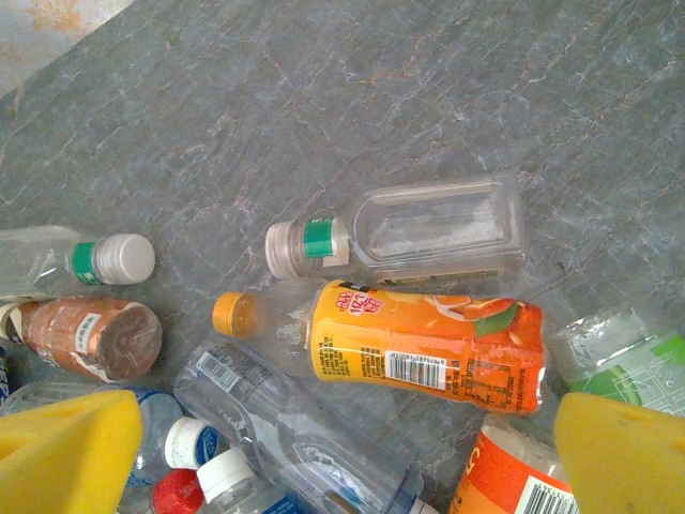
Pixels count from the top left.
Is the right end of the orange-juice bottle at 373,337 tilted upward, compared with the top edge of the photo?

No.

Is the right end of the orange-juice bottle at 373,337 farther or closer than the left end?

Closer.

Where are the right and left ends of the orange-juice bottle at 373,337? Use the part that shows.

544,367 and 214,309

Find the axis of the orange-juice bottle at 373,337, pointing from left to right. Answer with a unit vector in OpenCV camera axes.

x=0.92, y=0.10, z=-0.37

